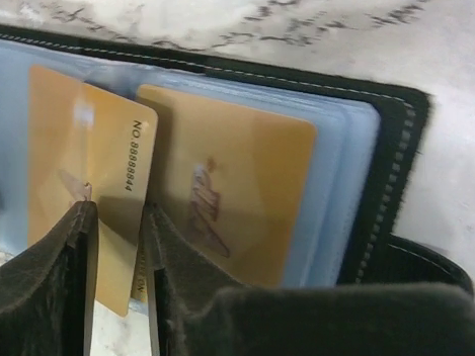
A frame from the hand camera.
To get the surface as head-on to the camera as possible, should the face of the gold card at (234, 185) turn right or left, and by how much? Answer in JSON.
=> {"turn": "right", "degrees": 16}
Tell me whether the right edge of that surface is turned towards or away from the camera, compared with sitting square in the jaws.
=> Towards
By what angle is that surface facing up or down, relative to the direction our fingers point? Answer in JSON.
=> {"direction": "up", "degrees": 30}
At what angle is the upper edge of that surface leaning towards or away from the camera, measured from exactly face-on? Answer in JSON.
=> {"direction": "towards", "degrees": 22}
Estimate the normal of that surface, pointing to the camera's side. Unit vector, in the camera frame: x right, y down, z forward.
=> [-0.25, 0.35, -0.90]
